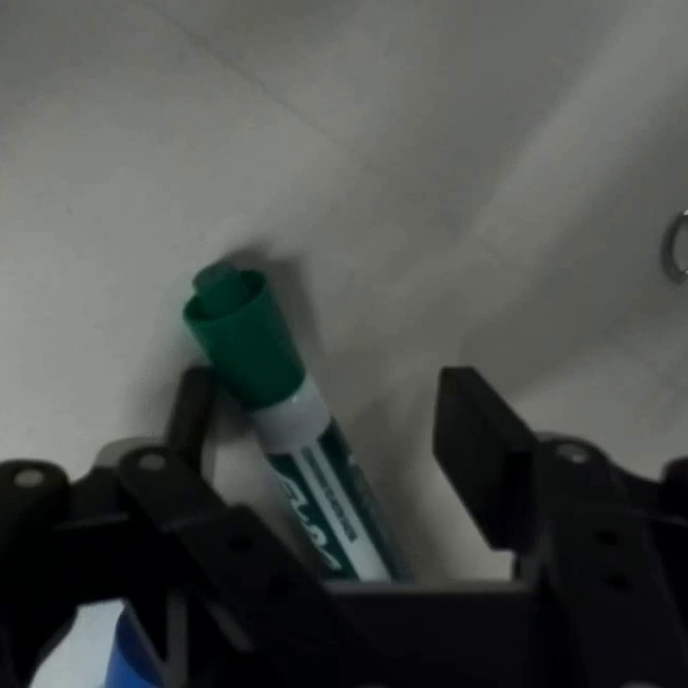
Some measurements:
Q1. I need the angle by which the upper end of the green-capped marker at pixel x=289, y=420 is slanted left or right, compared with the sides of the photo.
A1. 26° left.

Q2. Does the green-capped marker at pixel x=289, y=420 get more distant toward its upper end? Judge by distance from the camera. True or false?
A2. False.

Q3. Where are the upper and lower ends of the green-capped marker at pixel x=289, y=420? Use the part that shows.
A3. x=211, y=264 and x=374, y=591

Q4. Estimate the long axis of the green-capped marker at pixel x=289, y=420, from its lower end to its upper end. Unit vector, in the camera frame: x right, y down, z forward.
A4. [-0.33, -0.79, -0.51]

